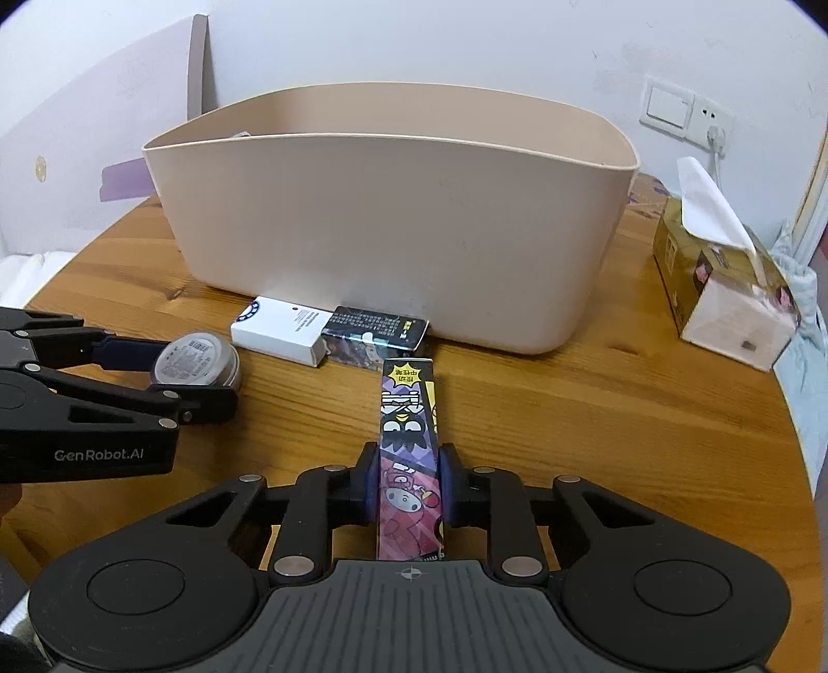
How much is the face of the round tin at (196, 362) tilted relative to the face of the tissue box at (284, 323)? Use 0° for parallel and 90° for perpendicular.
5°
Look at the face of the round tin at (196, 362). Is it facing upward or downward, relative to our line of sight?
Up
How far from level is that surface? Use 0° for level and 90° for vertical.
4°
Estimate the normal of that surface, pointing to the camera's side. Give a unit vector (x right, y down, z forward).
[0.07, -0.69, -0.72]
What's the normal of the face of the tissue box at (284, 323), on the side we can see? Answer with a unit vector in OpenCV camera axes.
[-0.01, -0.73, -0.68]
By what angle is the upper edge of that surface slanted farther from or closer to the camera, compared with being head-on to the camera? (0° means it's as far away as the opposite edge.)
51° farther
